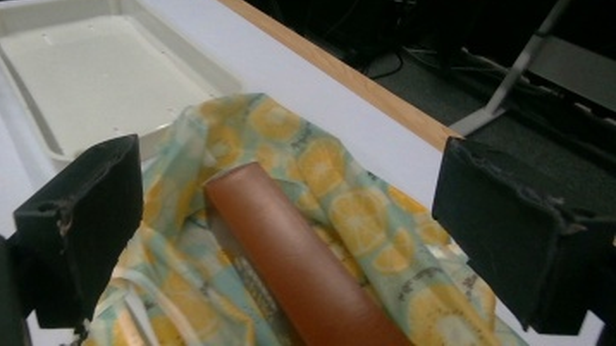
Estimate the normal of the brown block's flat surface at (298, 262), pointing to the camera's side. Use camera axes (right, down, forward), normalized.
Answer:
(0.16, -0.64, -0.75)
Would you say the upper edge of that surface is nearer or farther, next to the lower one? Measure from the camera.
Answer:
farther
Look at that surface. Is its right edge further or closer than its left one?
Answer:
further
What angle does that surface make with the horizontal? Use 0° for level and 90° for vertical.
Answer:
5 deg
